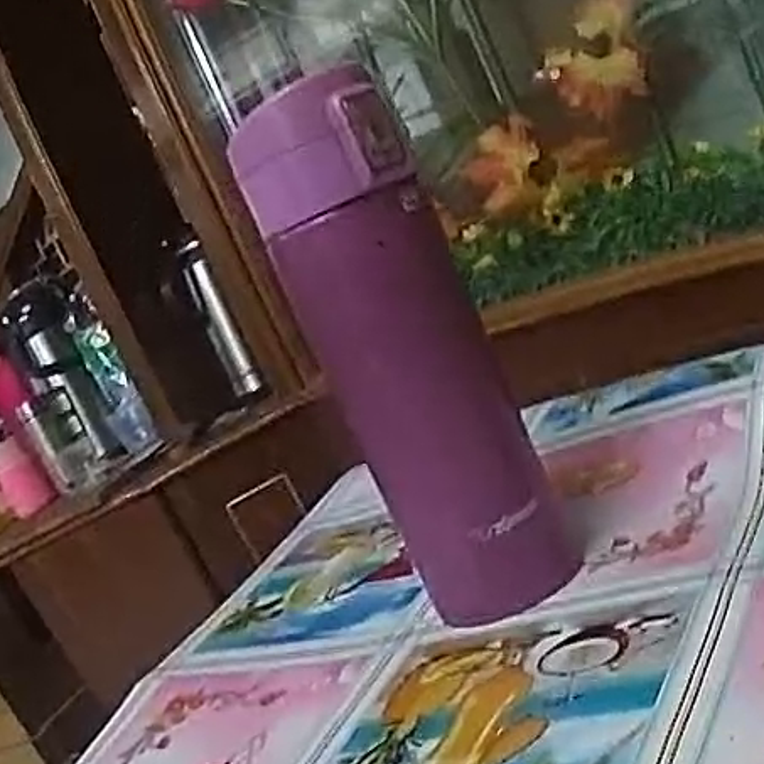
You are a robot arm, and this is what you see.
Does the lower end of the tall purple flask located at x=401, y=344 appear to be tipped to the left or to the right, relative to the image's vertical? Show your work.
Ends: lower x=515, y=612; upper x=290, y=82
Result: to the right
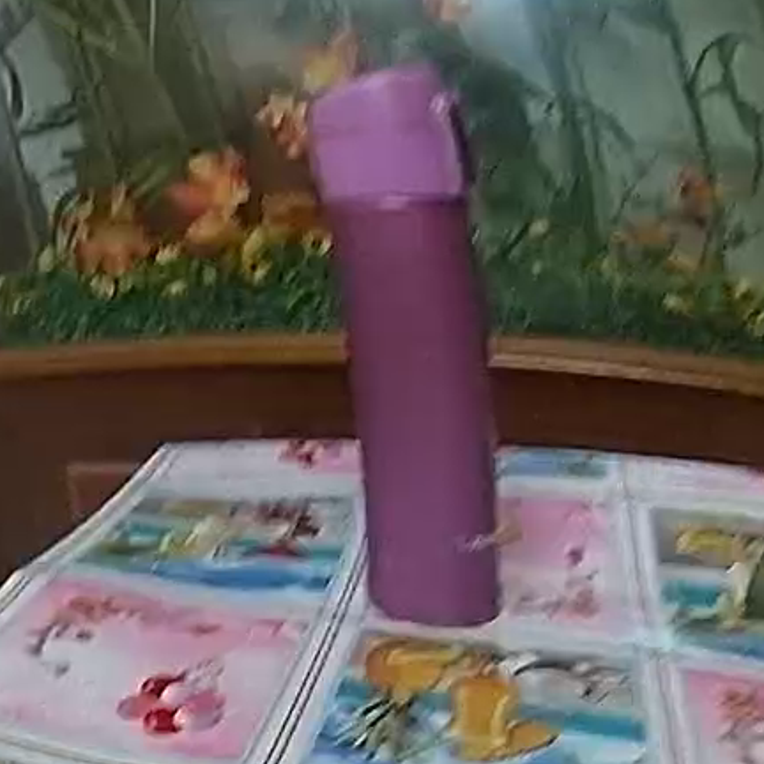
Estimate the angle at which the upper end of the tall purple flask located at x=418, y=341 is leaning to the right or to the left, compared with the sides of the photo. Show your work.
Ends: upper x=371, y=64; lower x=429, y=624
Result: 6 deg to the left
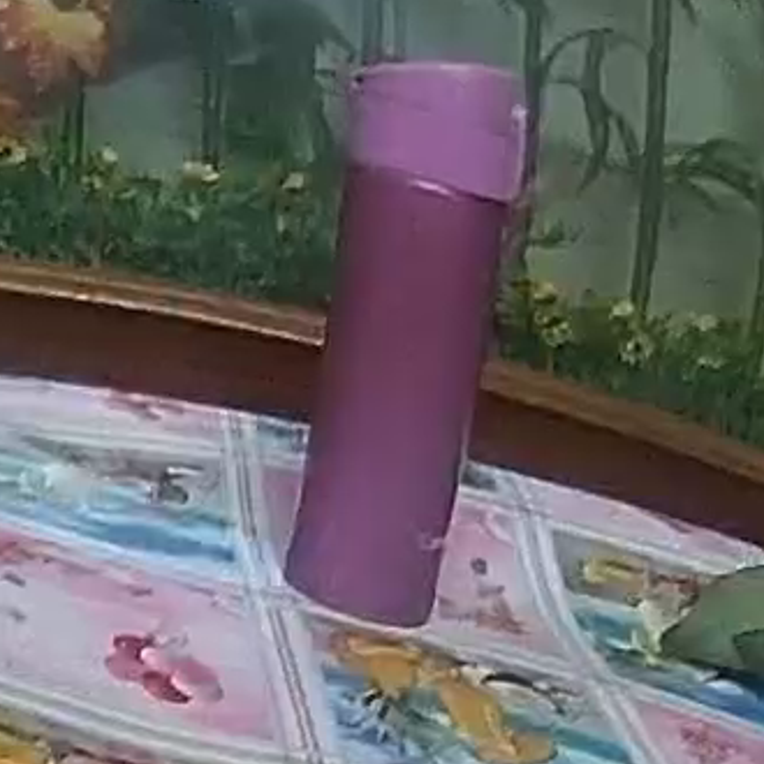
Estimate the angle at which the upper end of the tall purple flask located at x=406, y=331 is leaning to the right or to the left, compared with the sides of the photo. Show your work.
Ends: upper x=437, y=48; lower x=353, y=615
Result: 8 deg to the right
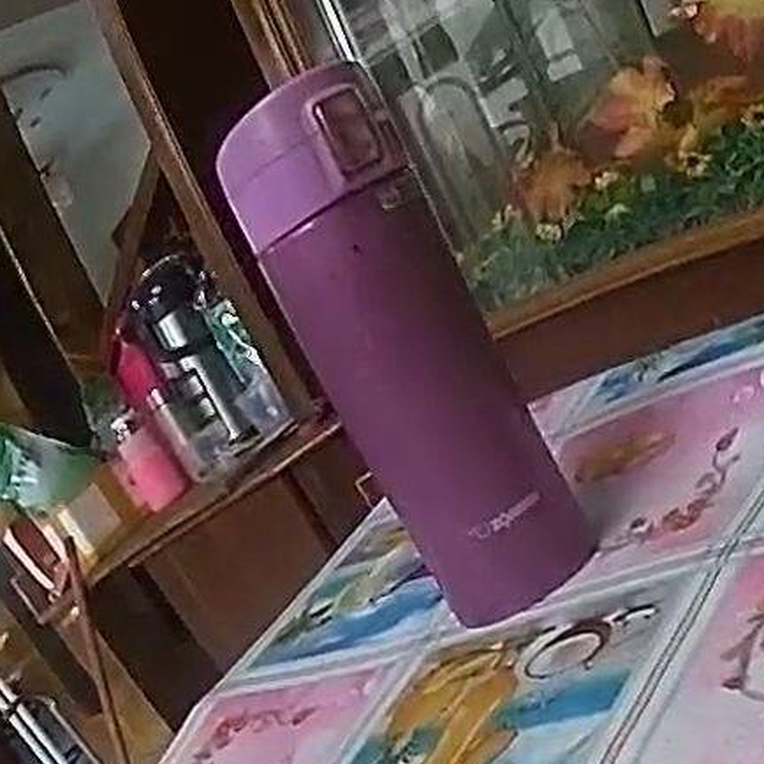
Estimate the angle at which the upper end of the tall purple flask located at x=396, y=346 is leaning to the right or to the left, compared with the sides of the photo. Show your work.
Ends: upper x=266, y=95; lower x=544, y=599
Result: 29 deg to the left
